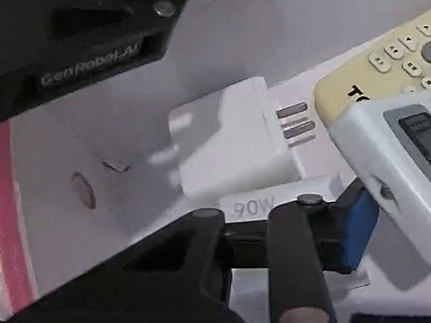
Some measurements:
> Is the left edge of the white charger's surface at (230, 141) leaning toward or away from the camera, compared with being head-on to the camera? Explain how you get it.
Normal (right, down, forward): x=-0.36, y=-0.41, z=-0.84
Result: away
